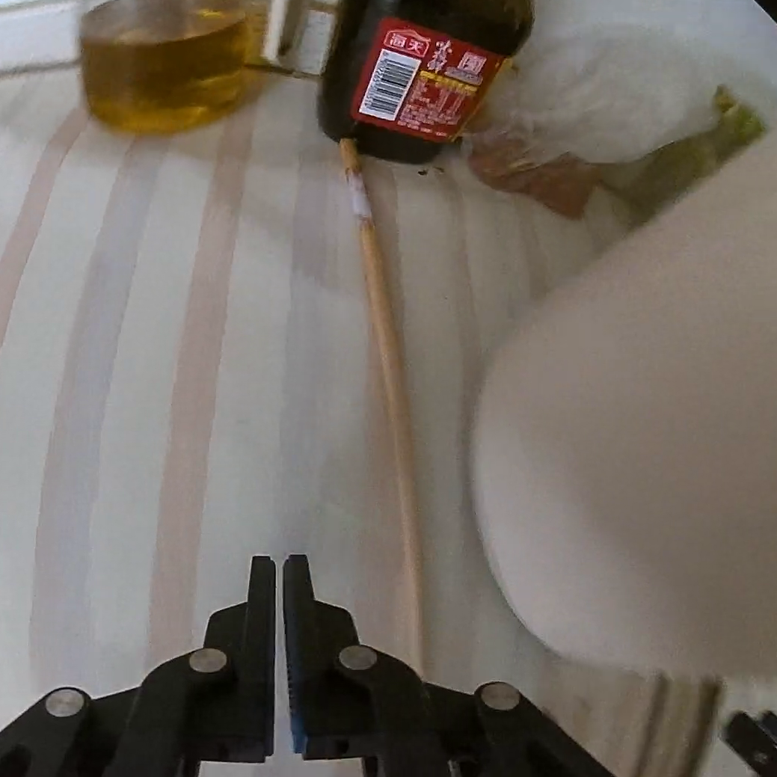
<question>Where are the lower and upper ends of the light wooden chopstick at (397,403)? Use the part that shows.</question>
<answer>(416,674) and (345,138)</answer>
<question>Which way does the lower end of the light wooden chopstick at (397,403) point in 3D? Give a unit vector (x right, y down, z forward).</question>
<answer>(0.12, 0.95, -0.28)</answer>
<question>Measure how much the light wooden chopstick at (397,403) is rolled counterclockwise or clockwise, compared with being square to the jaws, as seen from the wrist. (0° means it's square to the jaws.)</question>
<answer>counterclockwise by 4°</answer>
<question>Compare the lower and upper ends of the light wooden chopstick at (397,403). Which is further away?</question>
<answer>the upper end</answer>
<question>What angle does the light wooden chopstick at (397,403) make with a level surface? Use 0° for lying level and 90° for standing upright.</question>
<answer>1°</answer>
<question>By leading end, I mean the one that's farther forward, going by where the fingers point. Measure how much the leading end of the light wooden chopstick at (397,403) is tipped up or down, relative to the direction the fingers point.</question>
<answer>up by 64°</answer>
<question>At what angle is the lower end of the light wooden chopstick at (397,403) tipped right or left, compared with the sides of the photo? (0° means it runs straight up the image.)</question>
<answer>right by 8°</answer>
